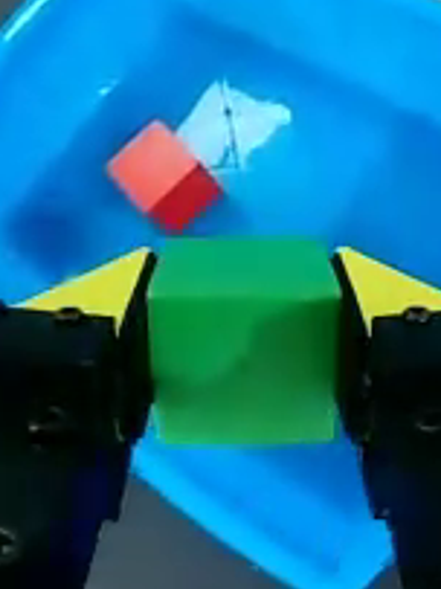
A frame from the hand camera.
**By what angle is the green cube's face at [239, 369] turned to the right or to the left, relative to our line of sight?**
0 deg

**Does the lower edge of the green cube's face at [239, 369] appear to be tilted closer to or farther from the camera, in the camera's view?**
farther from the camera

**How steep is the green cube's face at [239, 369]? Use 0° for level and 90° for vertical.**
37 deg

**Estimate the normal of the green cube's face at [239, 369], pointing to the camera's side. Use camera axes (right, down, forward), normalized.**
x=-0.03, y=0.36, z=-0.93

